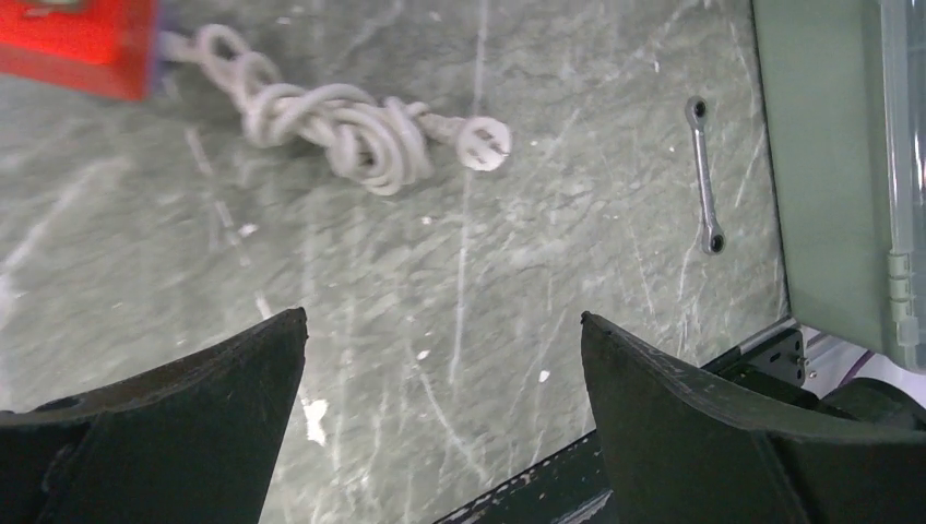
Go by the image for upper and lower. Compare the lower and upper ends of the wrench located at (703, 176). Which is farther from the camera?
Lower.
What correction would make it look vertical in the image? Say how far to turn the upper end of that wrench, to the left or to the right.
Turn it right by 7 degrees.
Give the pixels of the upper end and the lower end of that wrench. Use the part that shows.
(693, 96) and (713, 254)
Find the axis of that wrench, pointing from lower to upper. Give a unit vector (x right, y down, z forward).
[-0.27, -0.92, -0.28]
